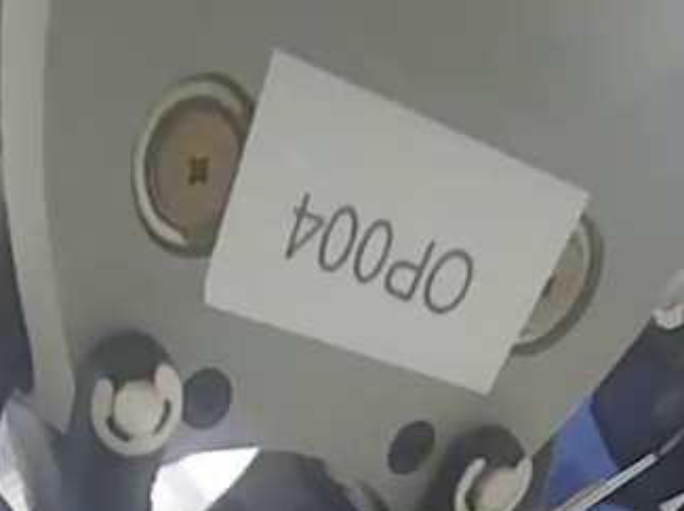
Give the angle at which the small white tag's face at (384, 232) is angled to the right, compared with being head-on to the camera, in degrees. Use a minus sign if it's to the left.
25
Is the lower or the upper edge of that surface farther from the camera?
Lower.
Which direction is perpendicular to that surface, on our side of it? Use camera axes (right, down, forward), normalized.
[0.39, 0.29, -0.88]
